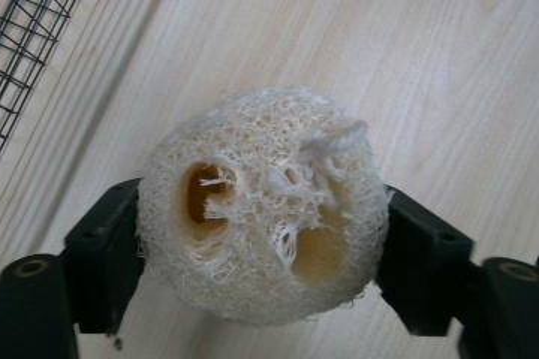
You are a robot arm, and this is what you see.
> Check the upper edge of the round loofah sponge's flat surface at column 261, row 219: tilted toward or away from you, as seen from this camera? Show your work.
Normal (right, down, forward): (0.08, 0.16, -0.98)
Result: Toward me
